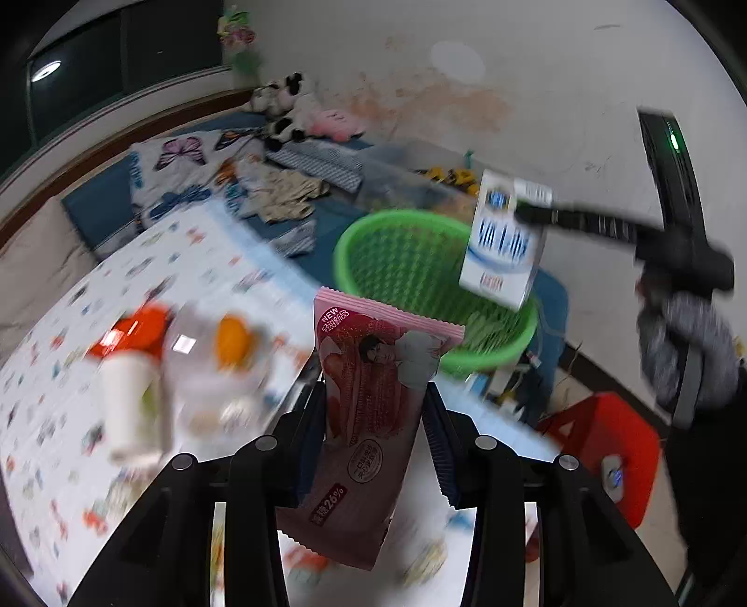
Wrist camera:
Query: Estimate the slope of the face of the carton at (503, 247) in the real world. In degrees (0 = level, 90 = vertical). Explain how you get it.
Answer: Normal (right, down, forward): x=-0.65, y=0.26, z=-0.71
Up: x=0.08, y=-0.67, z=-0.74
Result: 72°
